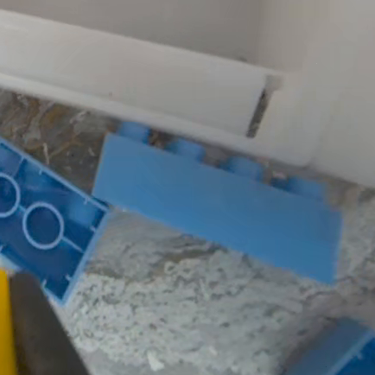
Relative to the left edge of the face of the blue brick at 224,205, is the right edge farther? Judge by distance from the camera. yes
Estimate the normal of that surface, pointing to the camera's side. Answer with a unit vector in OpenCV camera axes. [0.12, -0.01, -0.99]
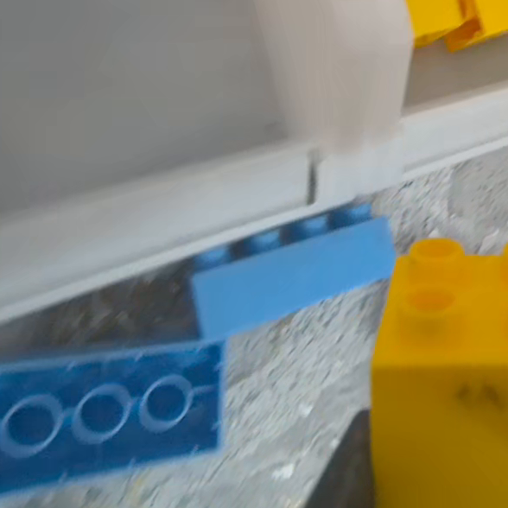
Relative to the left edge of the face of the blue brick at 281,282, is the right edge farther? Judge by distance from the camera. yes
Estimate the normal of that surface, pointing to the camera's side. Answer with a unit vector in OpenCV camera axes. [0.17, 0.08, -0.98]
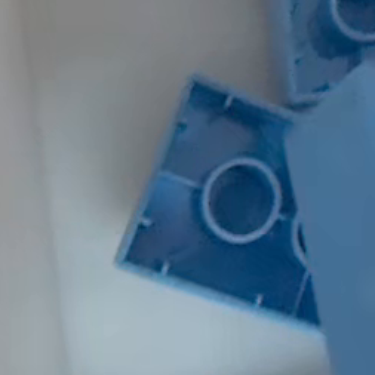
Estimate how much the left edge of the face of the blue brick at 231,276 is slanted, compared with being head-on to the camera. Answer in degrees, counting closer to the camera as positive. 5
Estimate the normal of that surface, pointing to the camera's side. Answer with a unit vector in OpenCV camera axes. [0.05, 0.03, -1.00]
